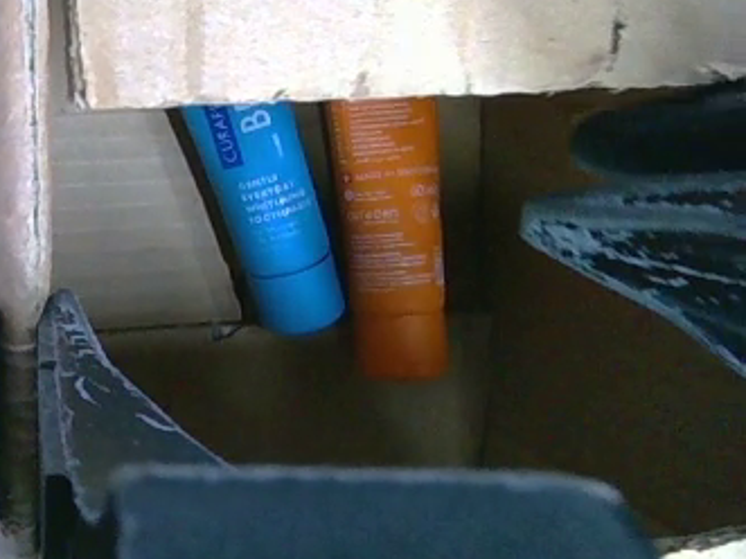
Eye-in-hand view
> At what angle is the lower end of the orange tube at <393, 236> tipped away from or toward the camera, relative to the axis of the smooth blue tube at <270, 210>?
Toward by 9°
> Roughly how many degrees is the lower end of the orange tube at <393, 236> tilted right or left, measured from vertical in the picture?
Right by 3°
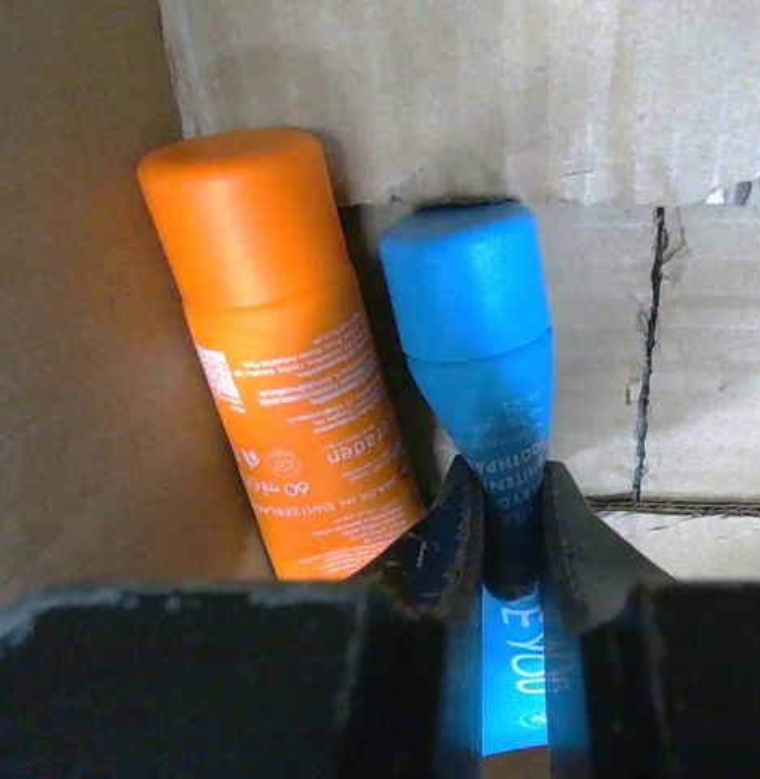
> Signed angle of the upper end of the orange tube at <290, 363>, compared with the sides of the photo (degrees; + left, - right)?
18
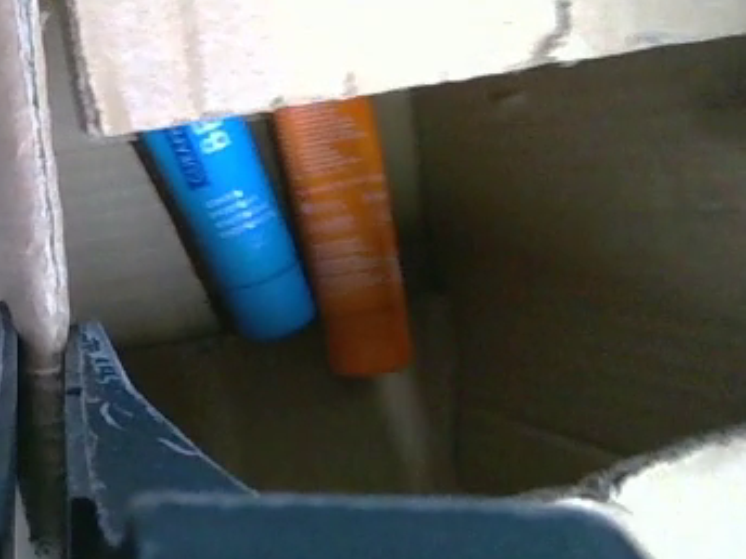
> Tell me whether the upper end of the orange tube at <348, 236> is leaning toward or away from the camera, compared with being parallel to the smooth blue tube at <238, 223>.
Away
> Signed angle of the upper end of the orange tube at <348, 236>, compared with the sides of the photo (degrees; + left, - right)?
12
